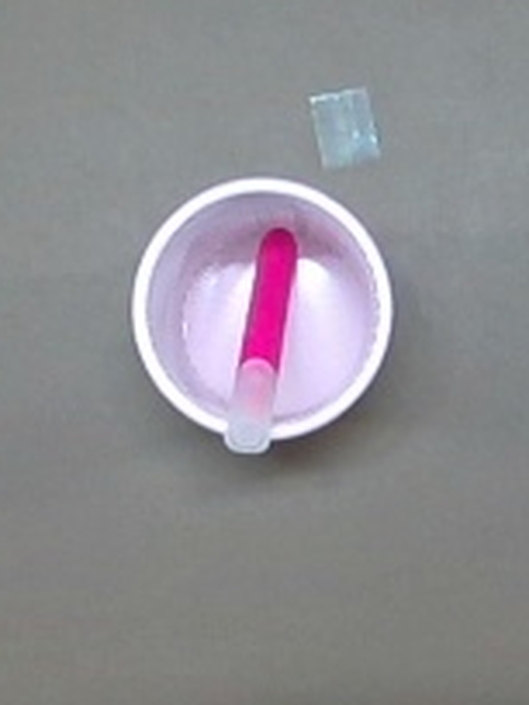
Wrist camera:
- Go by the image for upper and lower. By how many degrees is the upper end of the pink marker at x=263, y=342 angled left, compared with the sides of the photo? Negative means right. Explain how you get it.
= Ends: upper x=283, y=229; lower x=243, y=452
Result: -10
